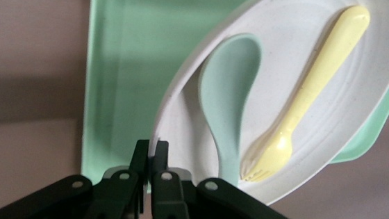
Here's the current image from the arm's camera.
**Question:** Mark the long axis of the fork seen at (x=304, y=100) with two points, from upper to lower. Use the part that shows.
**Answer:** (x=363, y=6) and (x=249, y=185)

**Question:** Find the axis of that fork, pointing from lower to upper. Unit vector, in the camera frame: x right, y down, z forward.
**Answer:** [0.41, -0.81, -0.42]

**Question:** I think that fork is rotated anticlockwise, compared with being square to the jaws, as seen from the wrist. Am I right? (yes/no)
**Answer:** No

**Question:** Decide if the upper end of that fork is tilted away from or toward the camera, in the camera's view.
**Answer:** Toward the camera

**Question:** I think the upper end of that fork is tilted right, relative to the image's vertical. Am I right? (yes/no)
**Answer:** Yes

